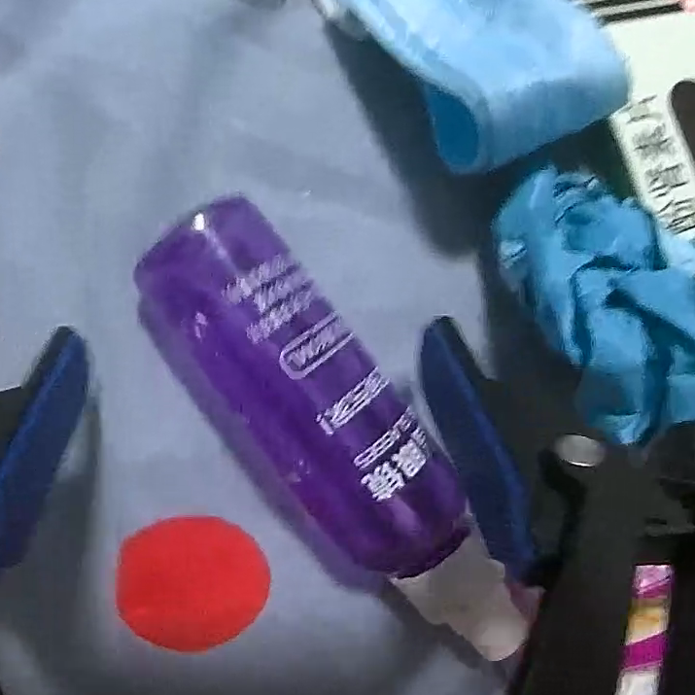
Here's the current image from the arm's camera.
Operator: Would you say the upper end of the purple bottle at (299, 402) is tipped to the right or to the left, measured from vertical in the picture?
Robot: Left.
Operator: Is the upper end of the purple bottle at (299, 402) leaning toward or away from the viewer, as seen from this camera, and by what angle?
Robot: Toward by 6°.
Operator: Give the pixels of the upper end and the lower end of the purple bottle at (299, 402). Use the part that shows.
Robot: (177, 224) and (426, 573)
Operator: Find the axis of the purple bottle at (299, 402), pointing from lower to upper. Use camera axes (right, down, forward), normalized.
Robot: (-0.58, -0.81, -0.07)
